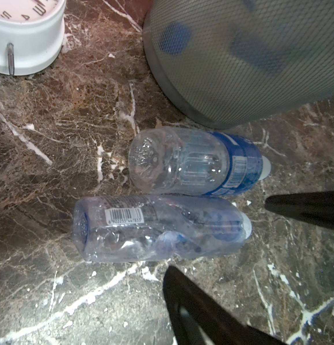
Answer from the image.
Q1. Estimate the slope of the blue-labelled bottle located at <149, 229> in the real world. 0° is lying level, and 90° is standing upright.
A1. 1 degree

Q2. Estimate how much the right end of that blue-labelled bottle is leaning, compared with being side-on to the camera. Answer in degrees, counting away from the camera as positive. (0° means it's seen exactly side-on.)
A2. 43

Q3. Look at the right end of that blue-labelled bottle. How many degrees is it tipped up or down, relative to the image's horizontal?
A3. 3 degrees up

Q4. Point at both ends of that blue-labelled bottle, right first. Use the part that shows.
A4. <251, 224> and <72, 233>

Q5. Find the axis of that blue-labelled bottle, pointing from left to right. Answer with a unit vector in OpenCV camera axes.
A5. x=0.74, y=0.03, z=0.67

